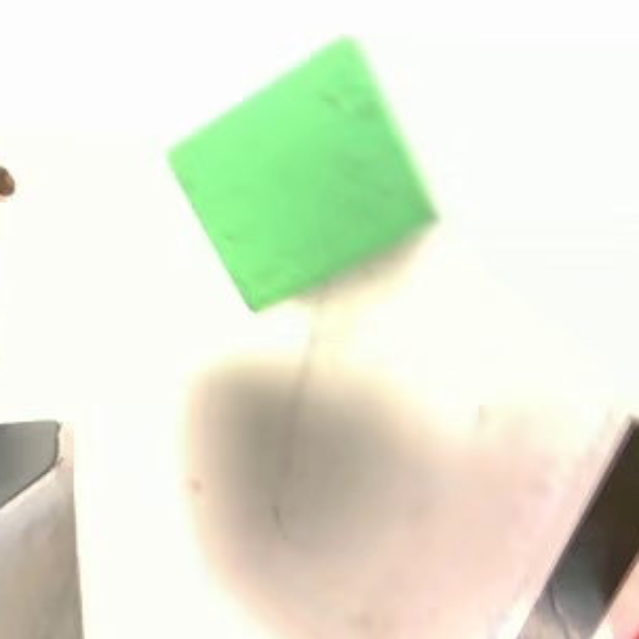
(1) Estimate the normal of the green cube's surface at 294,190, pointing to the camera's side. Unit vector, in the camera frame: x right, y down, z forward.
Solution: [0.00, 0.30, -0.95]
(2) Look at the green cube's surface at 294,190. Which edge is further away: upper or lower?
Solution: The lower edge.
